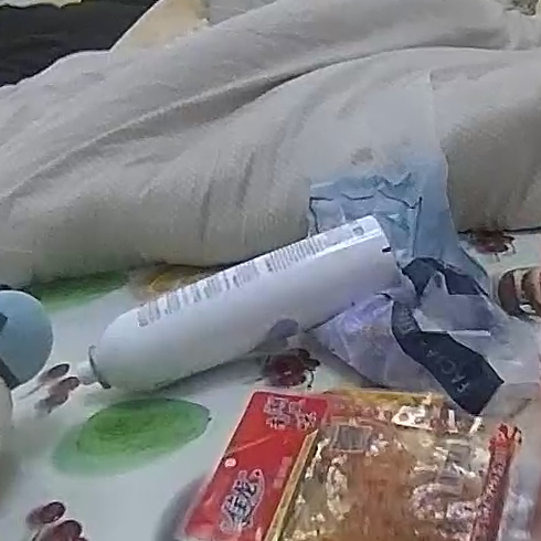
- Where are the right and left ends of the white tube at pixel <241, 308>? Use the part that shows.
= <390, 245> and <94, 374>
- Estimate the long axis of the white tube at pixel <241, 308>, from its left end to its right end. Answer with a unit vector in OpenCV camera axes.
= x=0.92, y=-0.39, z=-0.02
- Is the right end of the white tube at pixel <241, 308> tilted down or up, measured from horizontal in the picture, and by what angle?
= up by 23 degrees
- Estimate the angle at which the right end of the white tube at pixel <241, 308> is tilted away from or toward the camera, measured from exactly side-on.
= toward the camera by 4 degrees
